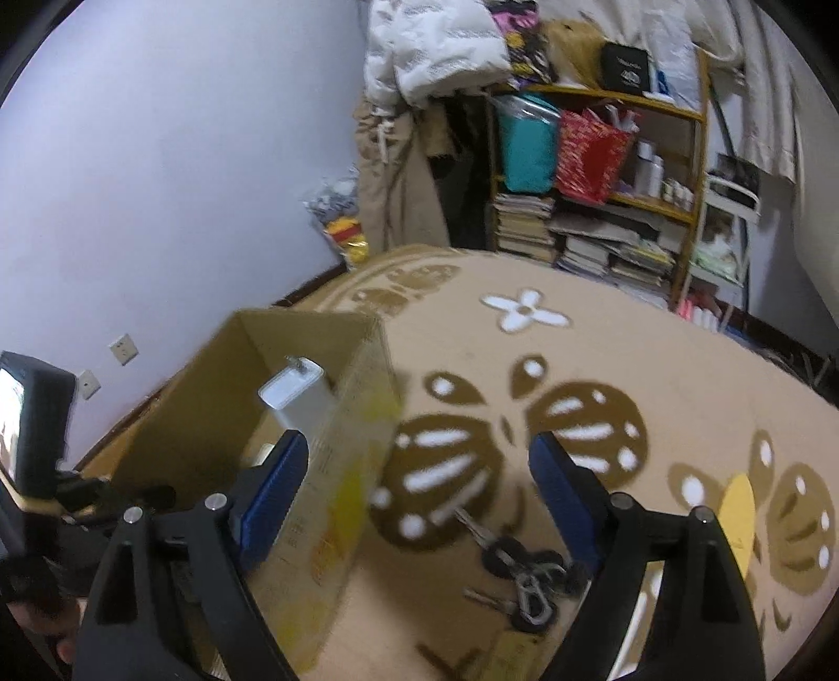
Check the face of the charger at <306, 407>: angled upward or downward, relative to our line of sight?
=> down
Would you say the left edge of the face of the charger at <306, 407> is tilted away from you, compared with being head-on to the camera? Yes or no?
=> no
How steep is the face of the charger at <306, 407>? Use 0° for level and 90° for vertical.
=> 89 degrees
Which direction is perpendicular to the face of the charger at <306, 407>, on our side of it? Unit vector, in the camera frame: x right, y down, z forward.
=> x=0.69, y=0.39, z=-0.61
